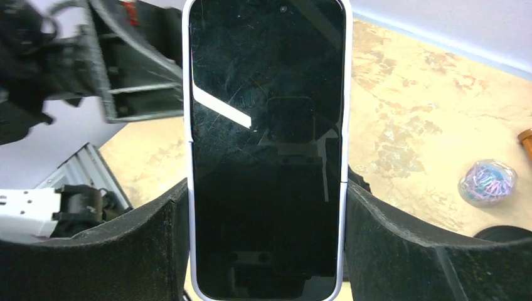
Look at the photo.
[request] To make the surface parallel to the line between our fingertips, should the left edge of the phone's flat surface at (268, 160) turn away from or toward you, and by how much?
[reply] Turn it 2 degrees toward me
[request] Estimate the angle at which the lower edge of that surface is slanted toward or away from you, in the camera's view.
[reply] 7 degrees away
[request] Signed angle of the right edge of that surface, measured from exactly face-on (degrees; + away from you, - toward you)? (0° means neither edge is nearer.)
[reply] -3
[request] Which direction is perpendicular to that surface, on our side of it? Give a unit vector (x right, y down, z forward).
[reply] (-0.06, 0.08, -1.00)
